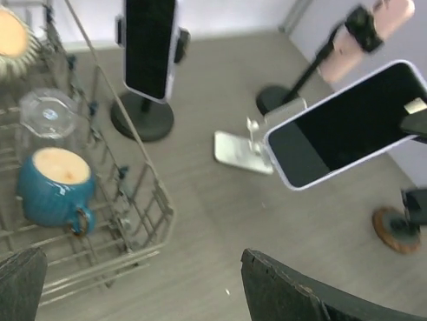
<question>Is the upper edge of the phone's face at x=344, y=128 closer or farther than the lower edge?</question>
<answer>Farther.</answer>
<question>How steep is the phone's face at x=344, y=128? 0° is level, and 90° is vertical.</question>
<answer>49 deg.</answer>
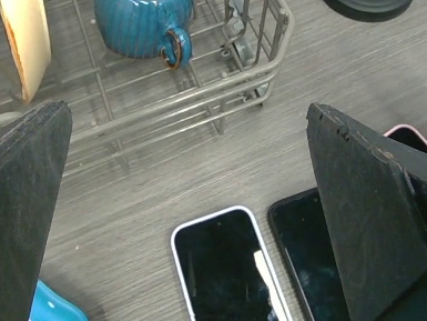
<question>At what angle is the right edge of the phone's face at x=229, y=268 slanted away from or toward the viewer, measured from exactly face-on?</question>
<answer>1 deg away.</answer>
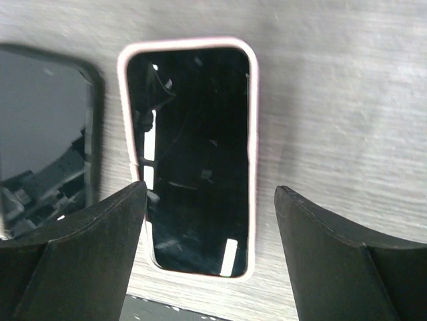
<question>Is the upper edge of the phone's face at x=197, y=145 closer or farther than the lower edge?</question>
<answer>Closer.</answer>
